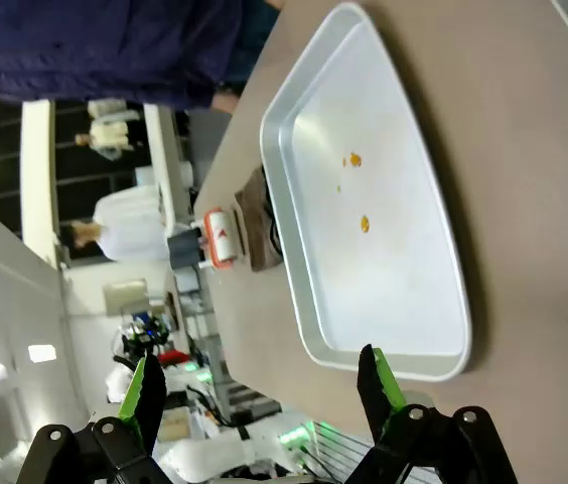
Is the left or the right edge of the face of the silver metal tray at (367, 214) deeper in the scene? left
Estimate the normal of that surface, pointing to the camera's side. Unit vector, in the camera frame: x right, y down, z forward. (-0.91, 0.15, -0.40)
